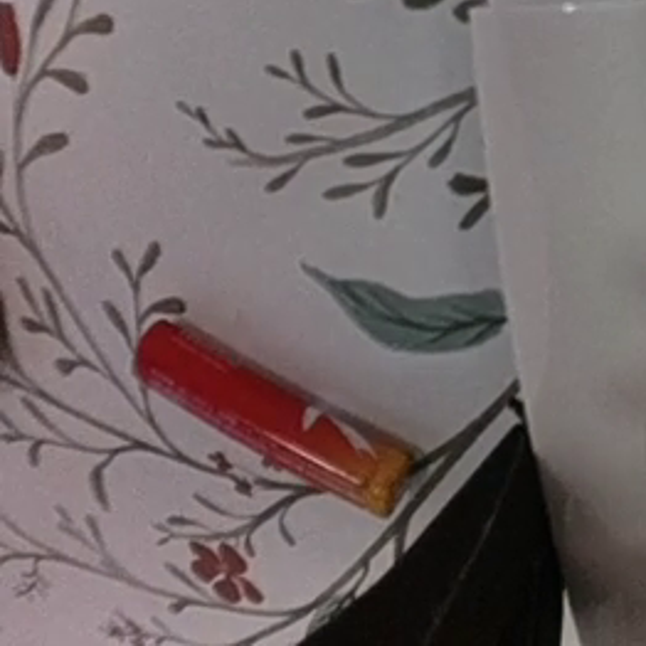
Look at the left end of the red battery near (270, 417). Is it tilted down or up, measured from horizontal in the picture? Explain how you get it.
Ends: left (142, 337); right (403, 488)
Result: Up.

